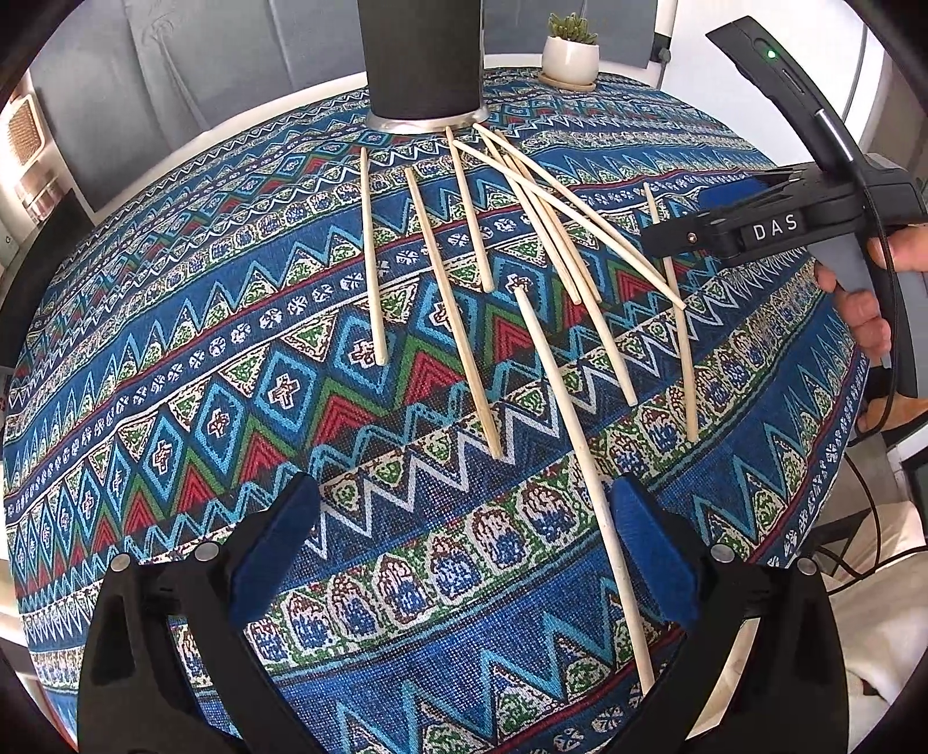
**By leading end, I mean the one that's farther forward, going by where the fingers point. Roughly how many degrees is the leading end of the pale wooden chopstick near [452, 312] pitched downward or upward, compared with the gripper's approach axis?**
up by 46°

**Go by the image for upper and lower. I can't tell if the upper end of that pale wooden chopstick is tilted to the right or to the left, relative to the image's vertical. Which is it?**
left

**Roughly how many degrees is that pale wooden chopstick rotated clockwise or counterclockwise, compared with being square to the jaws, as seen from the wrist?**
CCW by 20°

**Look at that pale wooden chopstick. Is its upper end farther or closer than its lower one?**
farther

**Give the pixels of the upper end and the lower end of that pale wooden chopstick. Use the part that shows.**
[406, 167] and [498, 459]

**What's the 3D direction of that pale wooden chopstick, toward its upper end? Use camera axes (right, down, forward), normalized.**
x=-0.25, y=-0.85, z=0.47

